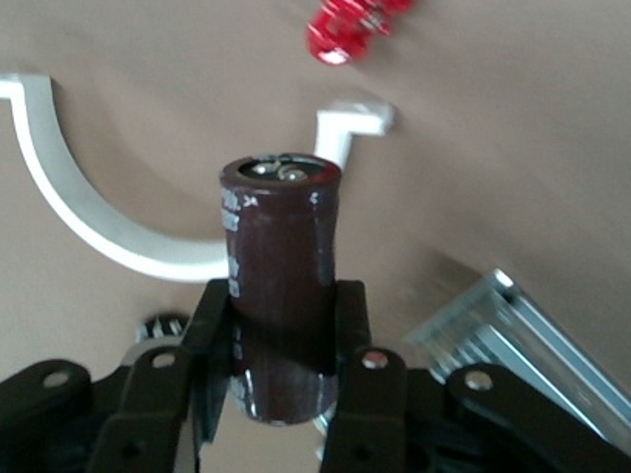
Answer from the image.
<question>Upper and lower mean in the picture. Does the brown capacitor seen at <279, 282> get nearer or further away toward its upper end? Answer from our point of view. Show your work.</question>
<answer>Ends: upper <276, 154>; lower <284, 423>
Axis, lower to upper (right, down, forward): x=-0.02, y=-0.92, z=-0.39
Result: nearer</answer>
